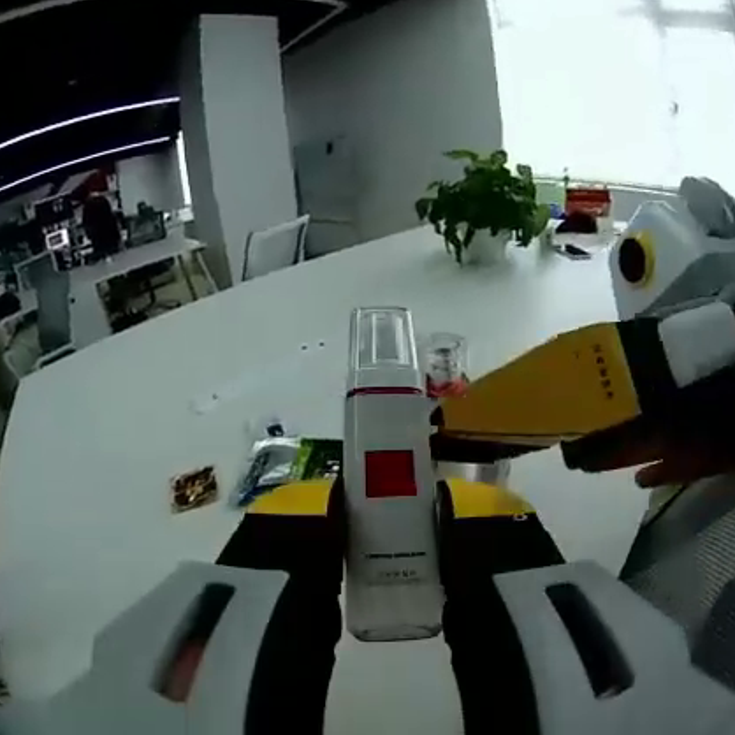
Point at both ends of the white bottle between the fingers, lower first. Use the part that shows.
(397, 639) and (381, 307)
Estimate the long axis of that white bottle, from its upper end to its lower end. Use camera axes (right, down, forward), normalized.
(0.01, 0.87, -0.50)
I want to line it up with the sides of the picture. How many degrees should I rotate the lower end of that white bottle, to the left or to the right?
Turn it left by 3°.
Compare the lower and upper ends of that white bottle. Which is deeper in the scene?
Upper.
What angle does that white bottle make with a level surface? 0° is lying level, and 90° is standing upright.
29°.
